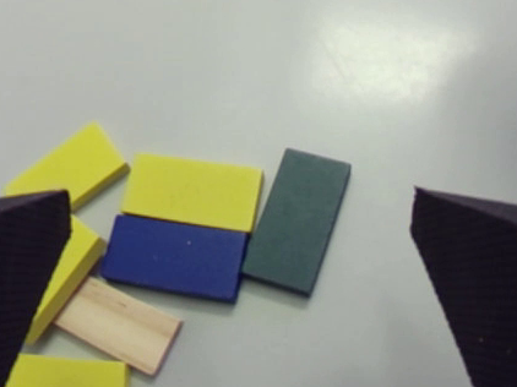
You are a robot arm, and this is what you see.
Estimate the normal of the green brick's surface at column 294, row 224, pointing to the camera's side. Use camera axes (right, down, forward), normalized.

[-0.08, -0.34, -0.94]

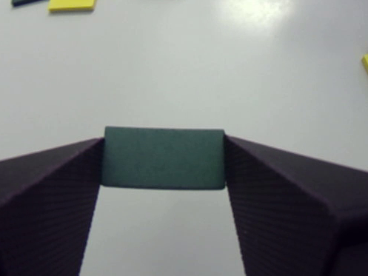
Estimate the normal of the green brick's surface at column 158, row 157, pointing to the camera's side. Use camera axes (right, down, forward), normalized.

[0.02, -0.15, -0.99]

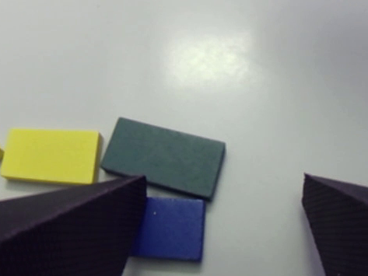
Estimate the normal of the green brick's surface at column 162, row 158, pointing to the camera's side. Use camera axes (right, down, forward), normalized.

[-0.11, -0.38, -0.92]

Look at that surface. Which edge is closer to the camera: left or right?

right

